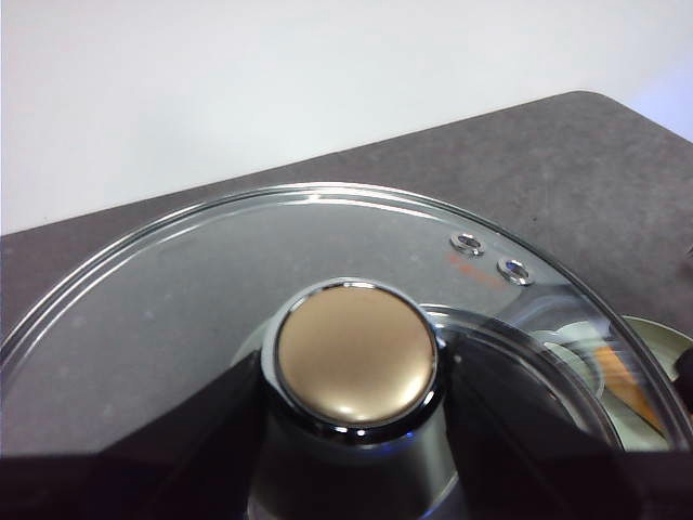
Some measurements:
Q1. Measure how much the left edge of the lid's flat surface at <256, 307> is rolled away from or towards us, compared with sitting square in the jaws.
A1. towards by 4 degrees

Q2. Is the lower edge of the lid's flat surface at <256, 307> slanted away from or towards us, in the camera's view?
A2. towards

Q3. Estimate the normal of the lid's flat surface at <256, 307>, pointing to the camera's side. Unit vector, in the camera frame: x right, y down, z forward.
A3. x=0.05, y=-0.64, z=-0.77

